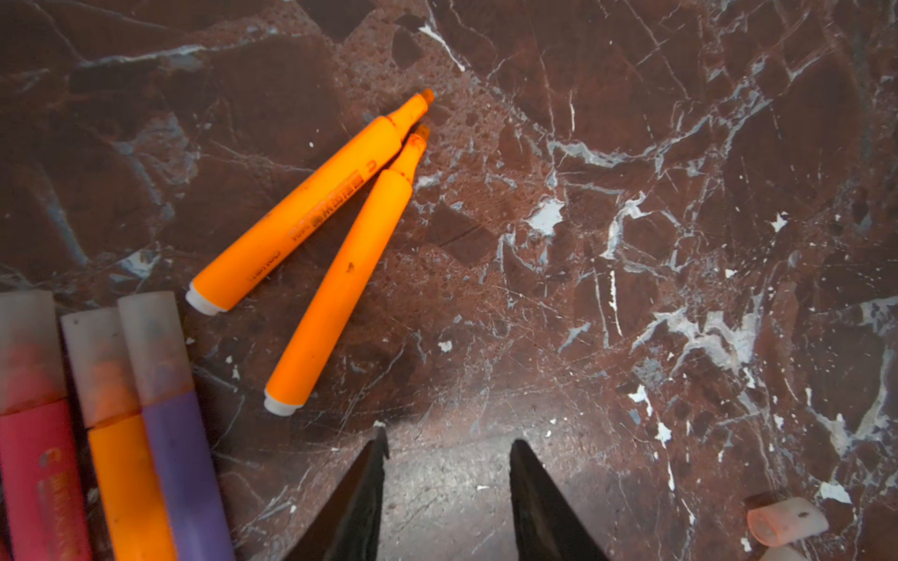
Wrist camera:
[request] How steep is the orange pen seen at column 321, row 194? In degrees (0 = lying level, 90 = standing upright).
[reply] 0 degrees.
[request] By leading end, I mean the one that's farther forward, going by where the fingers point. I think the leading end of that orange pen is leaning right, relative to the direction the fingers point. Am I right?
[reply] Yes.
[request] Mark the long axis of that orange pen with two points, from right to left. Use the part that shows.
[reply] column 433, row 93 and column 195, row 308
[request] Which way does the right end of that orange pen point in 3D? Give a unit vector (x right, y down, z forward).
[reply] [0.69, -0.70, 0.20]
